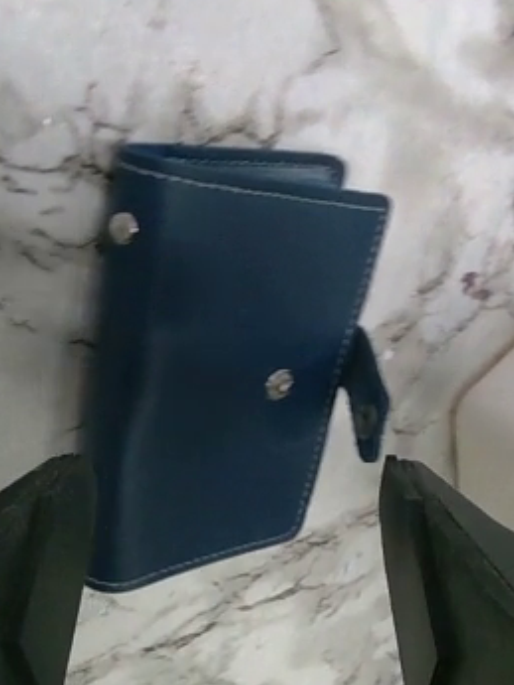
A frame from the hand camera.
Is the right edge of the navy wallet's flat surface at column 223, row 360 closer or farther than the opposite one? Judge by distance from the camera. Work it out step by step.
Normal (right, down, forward): (0.64, 0.37, -0.67)
Result: Farther.
